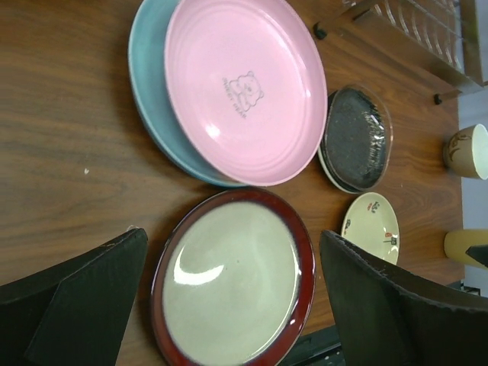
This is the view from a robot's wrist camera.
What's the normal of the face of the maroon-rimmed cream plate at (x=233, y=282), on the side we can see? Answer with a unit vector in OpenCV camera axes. [0.57, -0.06, -0.82]
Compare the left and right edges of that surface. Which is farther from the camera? right
